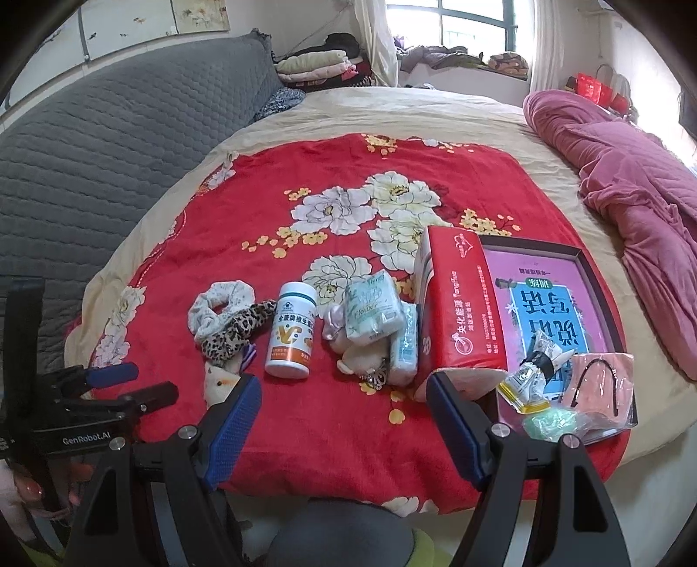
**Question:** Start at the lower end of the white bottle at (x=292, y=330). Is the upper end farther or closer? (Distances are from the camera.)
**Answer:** Farther

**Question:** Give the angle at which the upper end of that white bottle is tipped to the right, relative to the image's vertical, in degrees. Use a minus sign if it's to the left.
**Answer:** 9

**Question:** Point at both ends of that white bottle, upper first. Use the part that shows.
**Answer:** (x=300, y=282) and (x=284, y=379)

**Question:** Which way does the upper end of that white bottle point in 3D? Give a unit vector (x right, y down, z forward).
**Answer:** [0.04, -0.78, 0.62]

